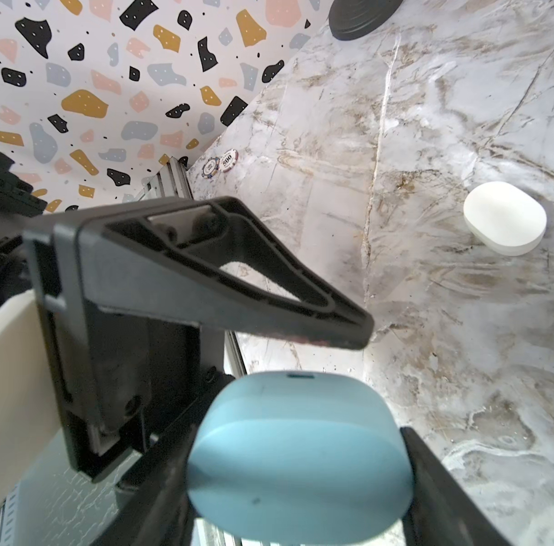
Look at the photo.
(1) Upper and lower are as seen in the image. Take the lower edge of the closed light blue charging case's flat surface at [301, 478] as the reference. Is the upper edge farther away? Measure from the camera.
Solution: No.
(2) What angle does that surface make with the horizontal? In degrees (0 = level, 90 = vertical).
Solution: 45 degrees.
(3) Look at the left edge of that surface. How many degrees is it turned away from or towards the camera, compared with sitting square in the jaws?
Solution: Away from the camera by 1 degree.
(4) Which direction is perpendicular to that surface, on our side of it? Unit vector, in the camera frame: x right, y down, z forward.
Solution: (-0.09, 0.21, -0.97)
